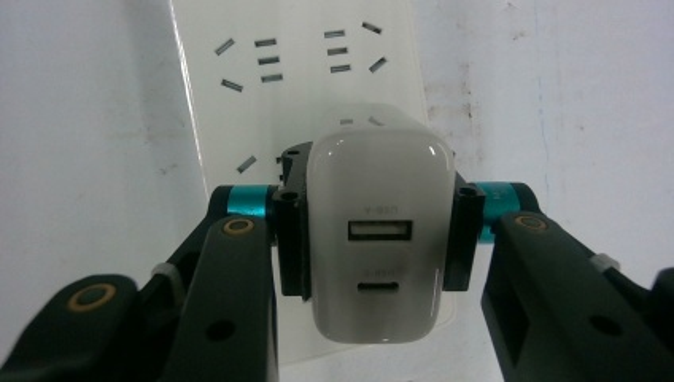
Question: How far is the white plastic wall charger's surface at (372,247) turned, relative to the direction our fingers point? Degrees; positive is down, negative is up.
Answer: 1

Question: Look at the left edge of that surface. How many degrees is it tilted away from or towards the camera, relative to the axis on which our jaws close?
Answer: 0°.

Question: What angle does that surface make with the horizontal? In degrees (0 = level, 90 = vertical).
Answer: 18°.

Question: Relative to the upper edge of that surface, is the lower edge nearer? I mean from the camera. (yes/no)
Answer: No.

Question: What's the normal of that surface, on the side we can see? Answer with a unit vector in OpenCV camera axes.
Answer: (0.00, 0.33, -0.94)

